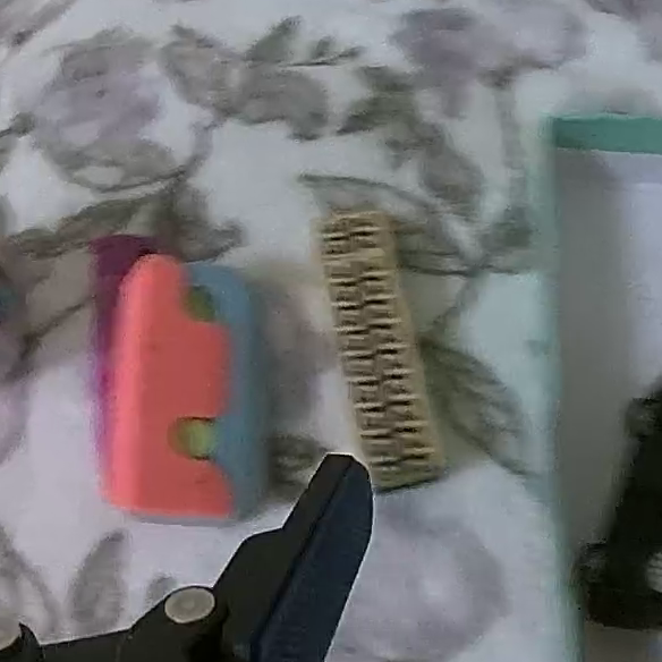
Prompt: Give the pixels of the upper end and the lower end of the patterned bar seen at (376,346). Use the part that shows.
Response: (344,204) and (414,487)

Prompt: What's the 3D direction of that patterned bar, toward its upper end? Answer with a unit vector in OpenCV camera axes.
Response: [-0.19, -0.91, 0.38]

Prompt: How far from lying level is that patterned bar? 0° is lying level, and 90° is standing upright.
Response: 0°

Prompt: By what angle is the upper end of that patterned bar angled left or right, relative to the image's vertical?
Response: 14° left

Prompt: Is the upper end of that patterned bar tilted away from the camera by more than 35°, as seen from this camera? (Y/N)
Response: N

